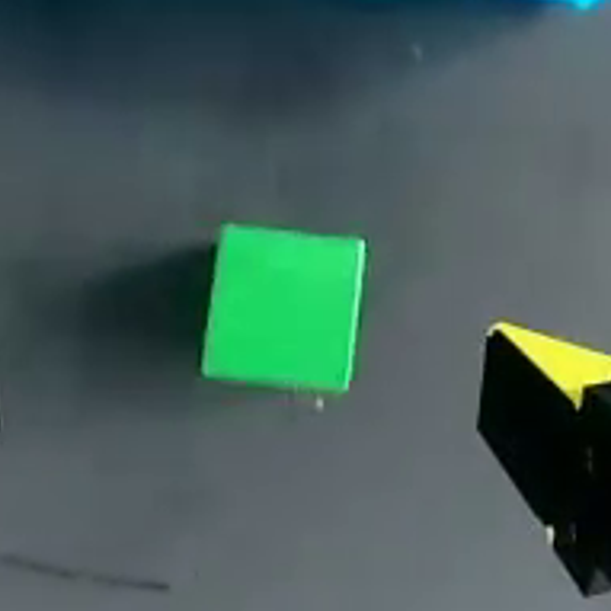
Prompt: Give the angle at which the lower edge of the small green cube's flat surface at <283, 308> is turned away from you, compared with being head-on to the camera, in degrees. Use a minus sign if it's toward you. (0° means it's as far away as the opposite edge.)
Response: 0

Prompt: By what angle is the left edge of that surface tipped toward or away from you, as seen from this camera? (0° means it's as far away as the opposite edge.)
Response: toward by 6 degrees

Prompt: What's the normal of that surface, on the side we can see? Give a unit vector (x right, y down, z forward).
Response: (0.14, -0.01, -0.99)

